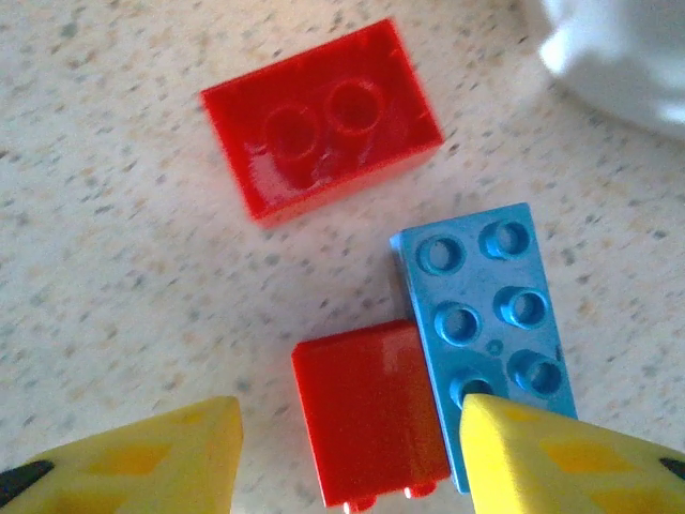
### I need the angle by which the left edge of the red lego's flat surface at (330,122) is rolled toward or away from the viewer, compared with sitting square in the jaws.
3 deg toward the viewer

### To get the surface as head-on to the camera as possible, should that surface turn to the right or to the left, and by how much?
0 deg

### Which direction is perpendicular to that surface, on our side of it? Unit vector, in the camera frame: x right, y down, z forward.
(0.03, -0.05, -1.00)

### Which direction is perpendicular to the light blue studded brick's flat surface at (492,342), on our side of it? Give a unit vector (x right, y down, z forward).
(-0.03, -0.05, -1.00)

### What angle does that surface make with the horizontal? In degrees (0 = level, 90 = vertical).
3 deg

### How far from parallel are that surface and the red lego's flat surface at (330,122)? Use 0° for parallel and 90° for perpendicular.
3 deg

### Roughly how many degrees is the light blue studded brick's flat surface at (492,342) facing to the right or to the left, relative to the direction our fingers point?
1 deg to the left

